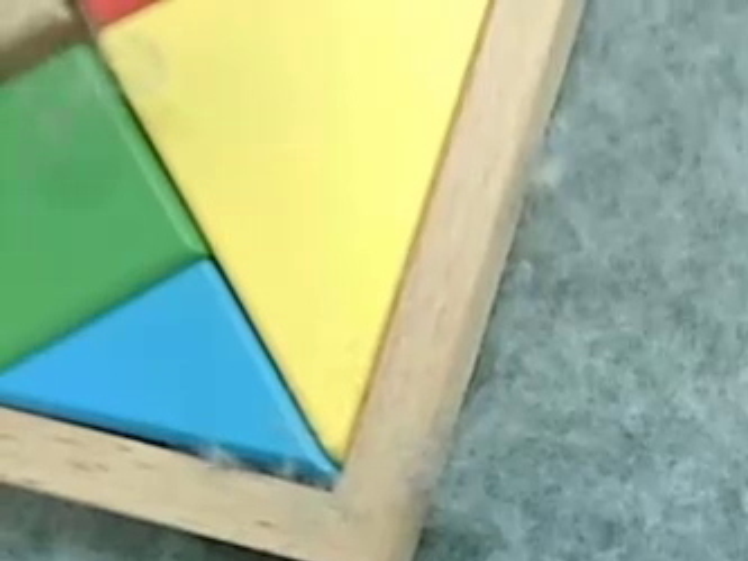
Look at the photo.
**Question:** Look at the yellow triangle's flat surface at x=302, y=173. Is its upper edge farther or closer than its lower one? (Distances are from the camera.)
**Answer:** Farther

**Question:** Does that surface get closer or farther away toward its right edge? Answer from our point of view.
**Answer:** Closer

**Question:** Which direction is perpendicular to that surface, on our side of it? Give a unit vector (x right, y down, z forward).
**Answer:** x=-0.26, y=-0.36, z=-0.89

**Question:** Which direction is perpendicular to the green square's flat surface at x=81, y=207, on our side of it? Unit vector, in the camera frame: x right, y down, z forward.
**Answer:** x=-0.28, y=-0.36, z=-0.89

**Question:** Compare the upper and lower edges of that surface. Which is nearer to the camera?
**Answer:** Lower

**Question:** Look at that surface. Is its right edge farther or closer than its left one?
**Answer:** Closer

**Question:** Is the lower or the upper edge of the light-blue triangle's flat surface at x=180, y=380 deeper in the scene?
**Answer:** Upper

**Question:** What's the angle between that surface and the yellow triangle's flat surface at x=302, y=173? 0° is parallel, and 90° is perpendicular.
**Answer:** 1 deg

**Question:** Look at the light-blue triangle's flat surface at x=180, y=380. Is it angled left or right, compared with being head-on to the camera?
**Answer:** Left

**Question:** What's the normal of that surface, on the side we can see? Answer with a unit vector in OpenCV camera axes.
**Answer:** x=-0.27, y=-0.36, z=-0.89

